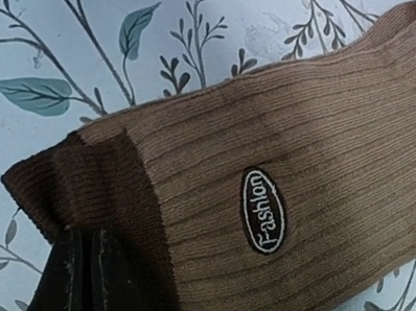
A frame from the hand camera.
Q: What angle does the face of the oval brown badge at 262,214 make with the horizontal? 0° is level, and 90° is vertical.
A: 4 degrees
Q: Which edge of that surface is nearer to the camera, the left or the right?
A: Left
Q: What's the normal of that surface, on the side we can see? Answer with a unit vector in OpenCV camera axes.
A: x=0.18, y=-0.17, z=-0.97
